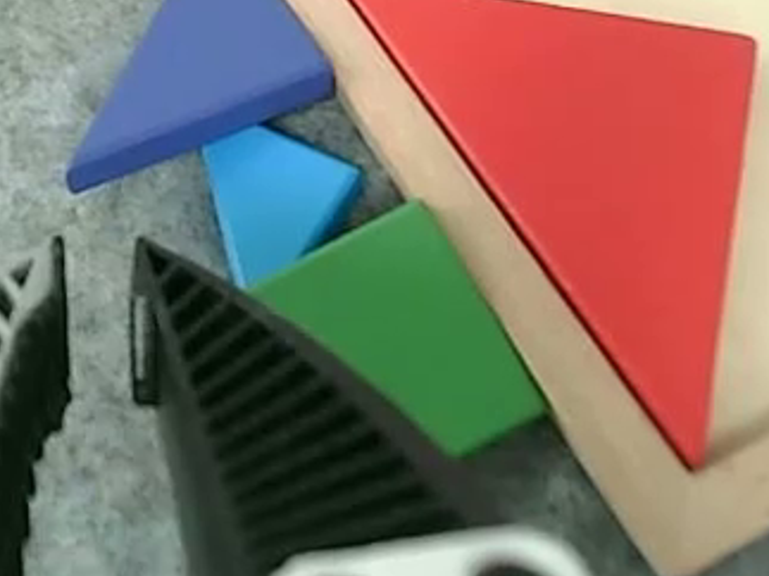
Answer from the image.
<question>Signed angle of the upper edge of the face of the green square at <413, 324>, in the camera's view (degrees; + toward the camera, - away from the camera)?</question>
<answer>-12</answer>
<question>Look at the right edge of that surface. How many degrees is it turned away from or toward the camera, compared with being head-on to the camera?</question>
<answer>3° toward the camera</answer>
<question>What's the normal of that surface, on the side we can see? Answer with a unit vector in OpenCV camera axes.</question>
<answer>[-0.08, -0.24, -0.97]</answer>
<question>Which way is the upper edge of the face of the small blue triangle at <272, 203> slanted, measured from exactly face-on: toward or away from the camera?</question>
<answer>Away from the camera</answer>
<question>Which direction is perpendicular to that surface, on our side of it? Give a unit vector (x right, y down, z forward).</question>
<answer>[-0.06, -0.34, -0.94]</answer>
